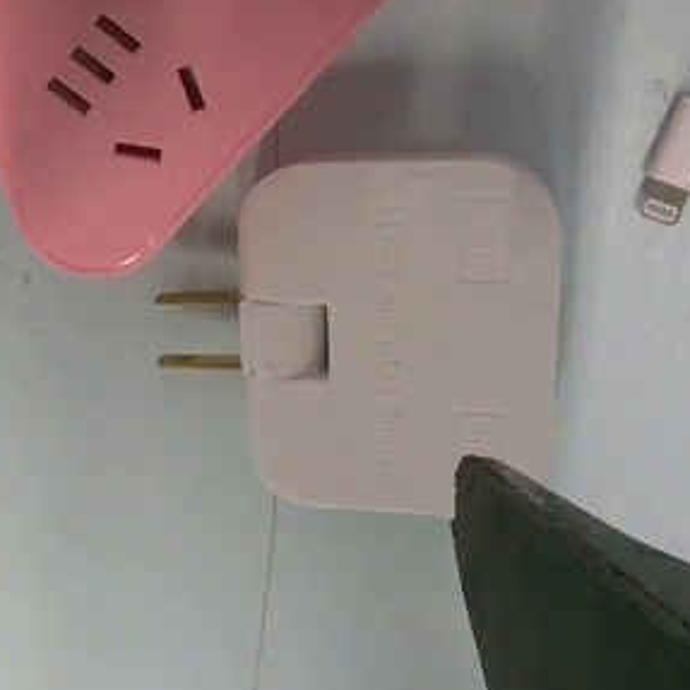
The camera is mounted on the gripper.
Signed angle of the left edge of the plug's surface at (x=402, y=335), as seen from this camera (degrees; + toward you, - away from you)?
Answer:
-6
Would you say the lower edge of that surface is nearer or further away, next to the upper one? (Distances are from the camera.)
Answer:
Further away.
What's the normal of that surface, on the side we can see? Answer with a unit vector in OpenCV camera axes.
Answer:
(-0.15, 0.29, -0.94)
